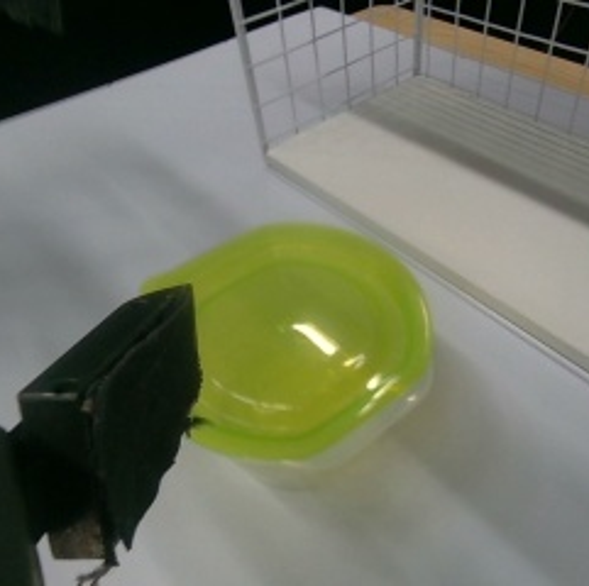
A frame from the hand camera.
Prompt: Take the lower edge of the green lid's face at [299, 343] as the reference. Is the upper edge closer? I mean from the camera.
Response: no

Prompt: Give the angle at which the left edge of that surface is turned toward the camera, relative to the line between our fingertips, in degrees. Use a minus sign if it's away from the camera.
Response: -5

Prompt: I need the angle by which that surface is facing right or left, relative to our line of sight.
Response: 11 degrees left

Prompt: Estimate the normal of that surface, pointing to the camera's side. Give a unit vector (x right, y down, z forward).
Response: [-0.15, -0.67, -0.72]

